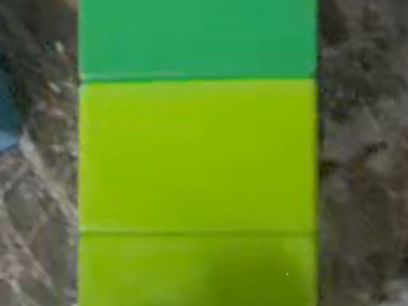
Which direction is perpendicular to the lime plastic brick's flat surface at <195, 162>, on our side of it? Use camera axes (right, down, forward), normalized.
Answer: x=-0.11, y=-0.11, z=-0.99
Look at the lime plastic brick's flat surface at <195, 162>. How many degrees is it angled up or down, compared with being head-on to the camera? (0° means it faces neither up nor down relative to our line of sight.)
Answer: 6 deg up
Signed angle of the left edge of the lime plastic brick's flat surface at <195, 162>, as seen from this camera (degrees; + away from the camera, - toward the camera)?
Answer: 7
